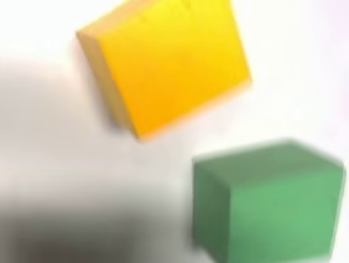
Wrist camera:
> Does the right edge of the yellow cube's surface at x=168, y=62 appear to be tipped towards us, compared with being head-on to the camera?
no
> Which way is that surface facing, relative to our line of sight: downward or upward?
down
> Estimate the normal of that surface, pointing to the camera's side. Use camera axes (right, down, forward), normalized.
(0.31, 0.26, -0.91)
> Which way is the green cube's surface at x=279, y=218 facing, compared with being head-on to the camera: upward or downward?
down
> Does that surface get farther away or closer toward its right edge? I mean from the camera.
farther away
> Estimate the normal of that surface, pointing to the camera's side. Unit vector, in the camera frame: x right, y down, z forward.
(0.32, 0.26, -0.91)
